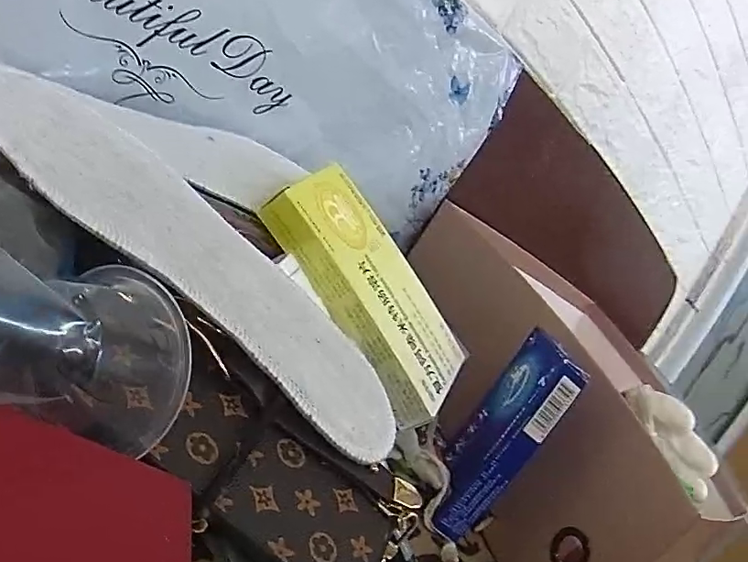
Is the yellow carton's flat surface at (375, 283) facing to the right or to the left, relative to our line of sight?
Right

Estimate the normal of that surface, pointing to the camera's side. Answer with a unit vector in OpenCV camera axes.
[0.76, -0.45, -0.47]

